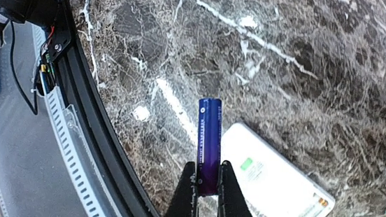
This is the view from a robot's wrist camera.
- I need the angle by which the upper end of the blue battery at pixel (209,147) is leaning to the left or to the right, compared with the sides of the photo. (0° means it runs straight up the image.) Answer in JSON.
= {"direction": "right", "degrees": 3}
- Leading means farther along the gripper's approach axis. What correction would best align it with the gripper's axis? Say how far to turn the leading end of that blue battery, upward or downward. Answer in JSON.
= {"turn": "down", "degrees": 46}
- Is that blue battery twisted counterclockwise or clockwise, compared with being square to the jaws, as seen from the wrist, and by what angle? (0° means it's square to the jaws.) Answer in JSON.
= {"direction": "CW", "degrees": 5}
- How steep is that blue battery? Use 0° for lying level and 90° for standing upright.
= 2 degrees
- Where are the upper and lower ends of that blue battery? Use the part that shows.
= (211,98) and (206,195)
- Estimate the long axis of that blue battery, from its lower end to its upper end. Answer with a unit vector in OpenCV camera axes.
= x=0.06, y=-1.00, z=0.07
